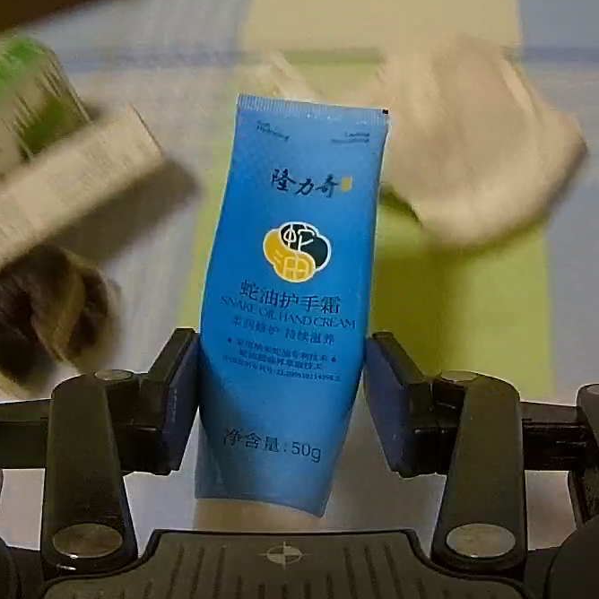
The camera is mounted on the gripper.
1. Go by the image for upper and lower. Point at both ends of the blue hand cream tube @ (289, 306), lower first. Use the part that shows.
(261, 508) and (315, 101)
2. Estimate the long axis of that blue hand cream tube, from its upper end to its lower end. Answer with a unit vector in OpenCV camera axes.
(-0.12, 0.94, -0.32)
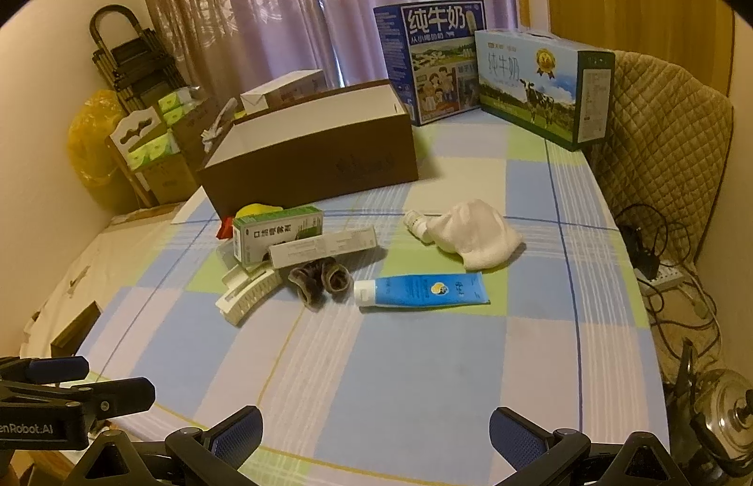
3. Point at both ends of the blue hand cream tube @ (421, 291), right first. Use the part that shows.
(488, 288) and (354, 295)
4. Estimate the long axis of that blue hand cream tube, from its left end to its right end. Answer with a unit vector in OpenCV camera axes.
(1.00, -0.05, 0.07)
